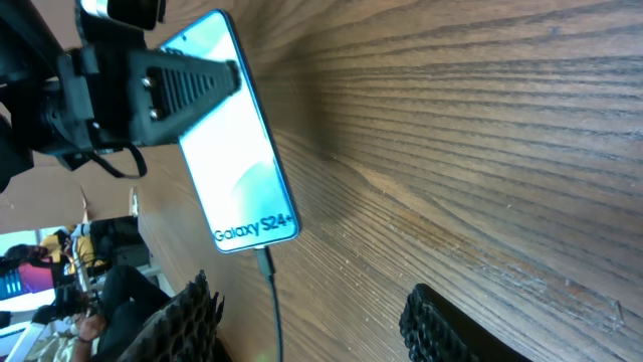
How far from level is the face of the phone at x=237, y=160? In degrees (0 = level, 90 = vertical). 25°
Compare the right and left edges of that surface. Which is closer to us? the right edge
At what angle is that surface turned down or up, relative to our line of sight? down by 13°
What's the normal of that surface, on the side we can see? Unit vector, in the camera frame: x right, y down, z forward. x=-0.37, y=0.23, z=-0.90
